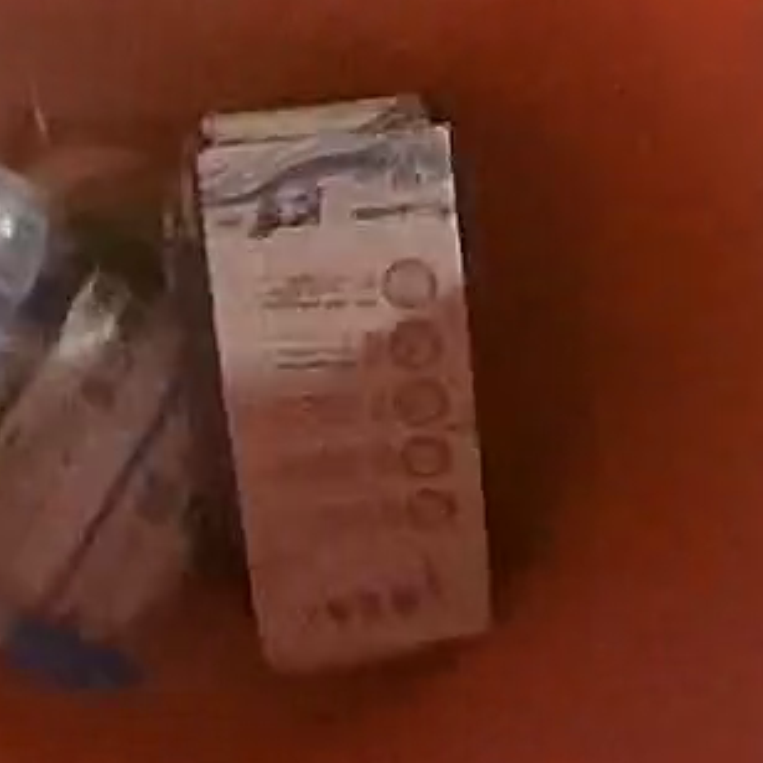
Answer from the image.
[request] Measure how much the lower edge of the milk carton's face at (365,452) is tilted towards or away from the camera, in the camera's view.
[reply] Away from the camera by 24 deg.
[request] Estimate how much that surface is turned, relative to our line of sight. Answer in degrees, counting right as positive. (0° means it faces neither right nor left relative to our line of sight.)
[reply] 5
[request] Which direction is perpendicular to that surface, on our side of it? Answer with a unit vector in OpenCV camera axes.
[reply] [0.10, 0.36, -0.93]
